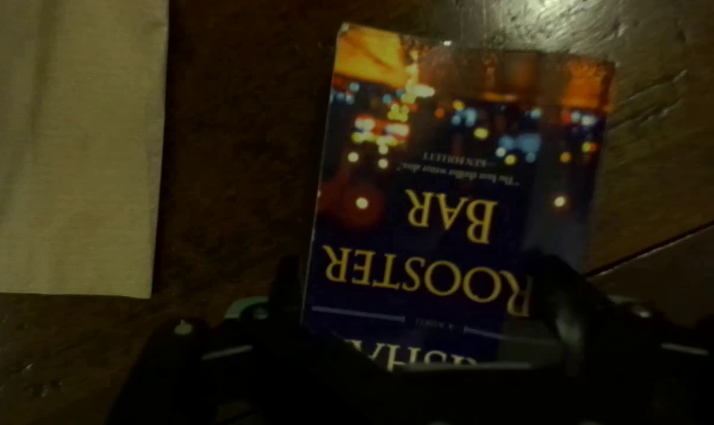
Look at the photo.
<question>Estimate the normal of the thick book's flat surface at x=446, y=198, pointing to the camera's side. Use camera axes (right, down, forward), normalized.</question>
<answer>(-0.03, 0.05, -1.00)</answer>
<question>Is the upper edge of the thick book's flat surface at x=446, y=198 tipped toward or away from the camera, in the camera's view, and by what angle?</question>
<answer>Toward by 1°.</answer>
